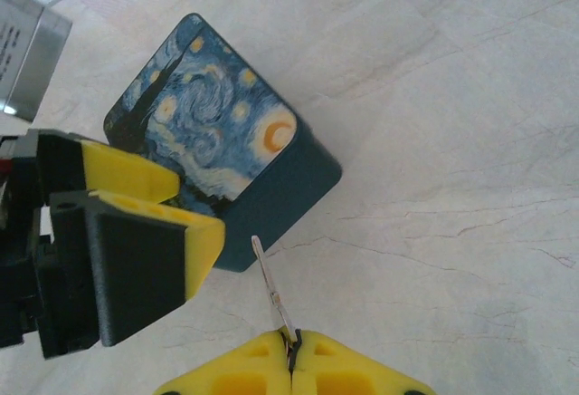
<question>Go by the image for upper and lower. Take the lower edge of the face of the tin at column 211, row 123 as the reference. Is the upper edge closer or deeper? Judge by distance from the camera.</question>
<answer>Deeper.</answer>
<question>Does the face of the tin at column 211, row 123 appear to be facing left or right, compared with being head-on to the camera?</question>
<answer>Left.</answer>
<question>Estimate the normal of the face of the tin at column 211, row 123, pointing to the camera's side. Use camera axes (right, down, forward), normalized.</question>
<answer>(-0.46, -0.27, -0.84)</answer>
